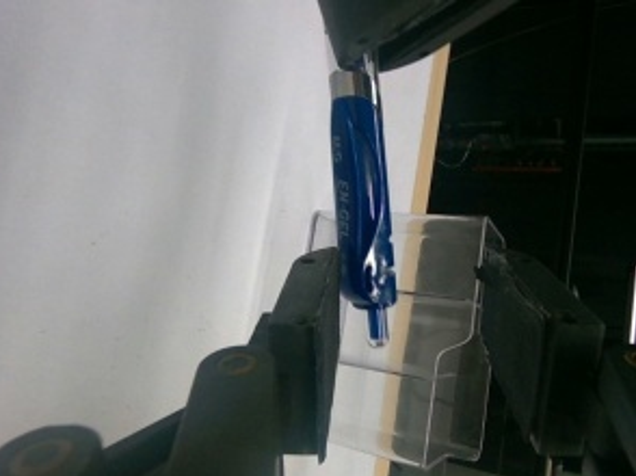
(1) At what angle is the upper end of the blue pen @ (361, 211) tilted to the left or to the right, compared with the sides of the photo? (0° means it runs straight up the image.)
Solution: To the left by 5 degrees
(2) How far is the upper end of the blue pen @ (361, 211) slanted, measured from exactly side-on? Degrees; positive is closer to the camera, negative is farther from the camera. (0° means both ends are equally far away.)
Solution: 5
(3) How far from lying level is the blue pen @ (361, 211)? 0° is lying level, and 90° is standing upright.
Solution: 5 degrees
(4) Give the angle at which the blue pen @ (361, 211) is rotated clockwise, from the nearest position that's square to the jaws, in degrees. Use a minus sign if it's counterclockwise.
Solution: -5
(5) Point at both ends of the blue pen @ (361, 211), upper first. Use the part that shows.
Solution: (349, 69) and (373, 346)
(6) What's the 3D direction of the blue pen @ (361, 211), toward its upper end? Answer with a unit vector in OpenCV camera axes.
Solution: [-0.10, -0.99, -0.12]
